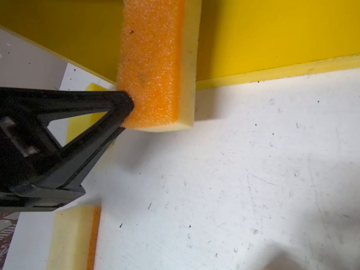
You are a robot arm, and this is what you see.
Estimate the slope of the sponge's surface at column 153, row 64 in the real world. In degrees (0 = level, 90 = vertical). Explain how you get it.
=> Normal (right, down, forward): x=-0.74, y=-0.19, z=-0.65
Up: x=-0.79, y=-0.29, z=-0.53
Result: 9 degrees.
